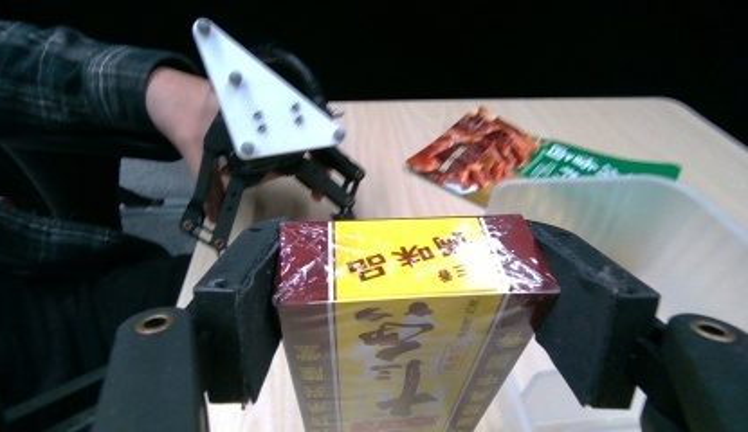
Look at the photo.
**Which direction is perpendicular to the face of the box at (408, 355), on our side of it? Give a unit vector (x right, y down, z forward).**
(0.10, 0.66, -0.74)

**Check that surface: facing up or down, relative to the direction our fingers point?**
down

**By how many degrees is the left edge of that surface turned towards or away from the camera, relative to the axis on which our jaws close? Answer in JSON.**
{"direction": "towards", "degrees": 5}

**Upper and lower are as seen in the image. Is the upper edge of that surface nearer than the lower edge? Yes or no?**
yes

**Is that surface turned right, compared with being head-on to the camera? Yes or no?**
yes

